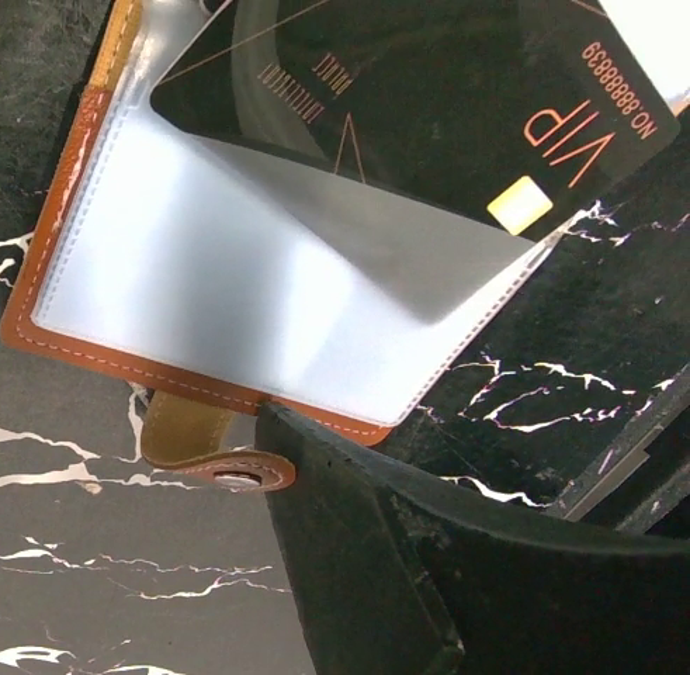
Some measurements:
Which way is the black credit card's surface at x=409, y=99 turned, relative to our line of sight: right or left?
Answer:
Right
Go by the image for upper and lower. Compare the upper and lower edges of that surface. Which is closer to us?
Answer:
The upper edge
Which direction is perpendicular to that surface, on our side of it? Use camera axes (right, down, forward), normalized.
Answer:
x=0.36, y=0.55, z=-0.75
